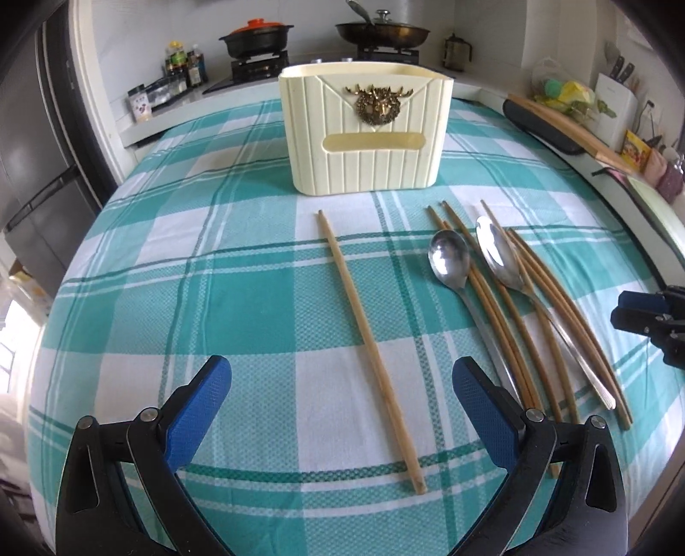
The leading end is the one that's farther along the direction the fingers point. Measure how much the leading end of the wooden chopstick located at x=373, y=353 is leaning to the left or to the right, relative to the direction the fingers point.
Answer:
18 deg to the left
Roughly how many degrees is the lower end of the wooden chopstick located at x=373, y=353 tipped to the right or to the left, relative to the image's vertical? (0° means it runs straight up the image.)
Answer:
20 deg to the right
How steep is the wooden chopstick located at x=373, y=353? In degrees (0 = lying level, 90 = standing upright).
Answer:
1 deg
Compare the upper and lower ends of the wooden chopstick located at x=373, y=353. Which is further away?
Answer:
The upper end
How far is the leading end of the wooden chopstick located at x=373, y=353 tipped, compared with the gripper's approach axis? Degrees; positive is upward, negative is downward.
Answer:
36
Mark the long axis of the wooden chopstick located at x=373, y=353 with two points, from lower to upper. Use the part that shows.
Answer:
x=423, y=493 and x=320, y=210
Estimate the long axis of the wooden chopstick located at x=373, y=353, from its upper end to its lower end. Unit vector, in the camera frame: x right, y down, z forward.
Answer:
x=0.27, y=0.75, z=-0.61
